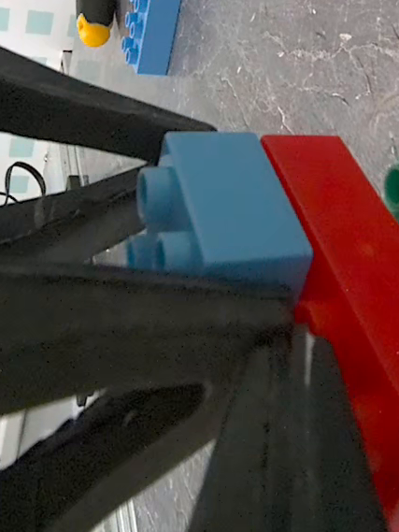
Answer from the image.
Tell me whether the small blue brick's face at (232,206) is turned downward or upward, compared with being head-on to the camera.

up

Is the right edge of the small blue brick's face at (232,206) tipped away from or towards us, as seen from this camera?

away

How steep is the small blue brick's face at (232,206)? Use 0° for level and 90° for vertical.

83°

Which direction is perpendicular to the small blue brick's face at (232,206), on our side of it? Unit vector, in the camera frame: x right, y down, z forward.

(0.11, -0.66, -0.74)

